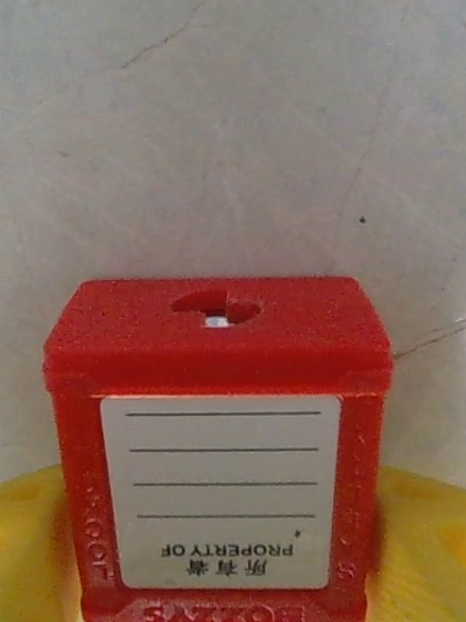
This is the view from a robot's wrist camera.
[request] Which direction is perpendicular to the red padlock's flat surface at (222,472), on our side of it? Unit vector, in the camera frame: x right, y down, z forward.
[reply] (0.01, 0.40, -0.92)
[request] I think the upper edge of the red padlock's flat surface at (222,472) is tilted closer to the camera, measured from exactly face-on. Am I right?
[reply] Yes
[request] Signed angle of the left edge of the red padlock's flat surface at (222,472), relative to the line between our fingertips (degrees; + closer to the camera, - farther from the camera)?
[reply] -2
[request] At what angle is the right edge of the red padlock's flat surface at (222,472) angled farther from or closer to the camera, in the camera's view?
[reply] Closer to the camera by 1 degree
